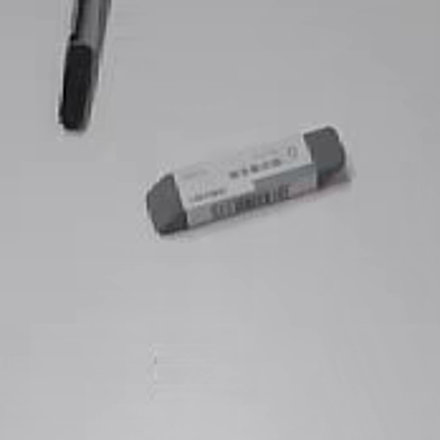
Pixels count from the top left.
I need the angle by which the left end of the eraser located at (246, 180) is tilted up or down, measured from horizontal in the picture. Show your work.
Ends: left (148, 210); right (344, 150)
Result: down by 17°

